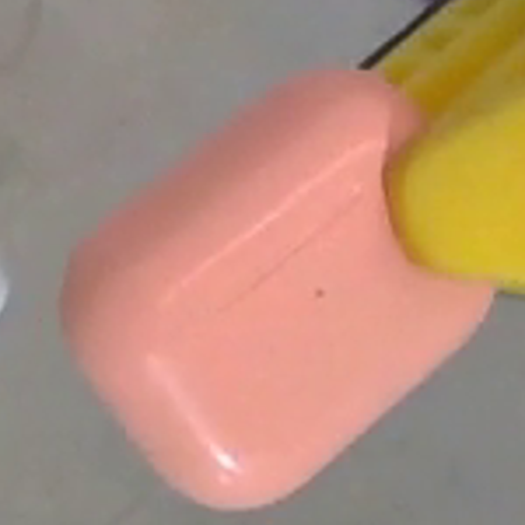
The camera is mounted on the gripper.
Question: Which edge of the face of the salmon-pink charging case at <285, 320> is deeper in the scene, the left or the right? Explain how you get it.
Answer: Normal (right, down, forward): x=0.43, y=0.15, z=-0.89
Result: The right edge

